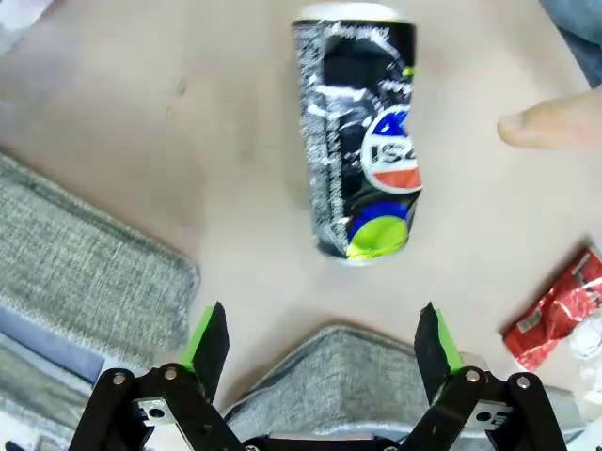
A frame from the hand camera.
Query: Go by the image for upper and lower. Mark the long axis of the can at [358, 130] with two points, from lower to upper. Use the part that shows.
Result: [362, 261] and [348, 1]
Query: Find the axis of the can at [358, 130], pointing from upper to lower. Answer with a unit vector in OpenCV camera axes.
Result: (0.12, 0.84, 0.54)
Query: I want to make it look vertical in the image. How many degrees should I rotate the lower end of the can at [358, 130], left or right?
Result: turn it 3 deg left
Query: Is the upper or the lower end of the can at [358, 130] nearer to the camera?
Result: upper
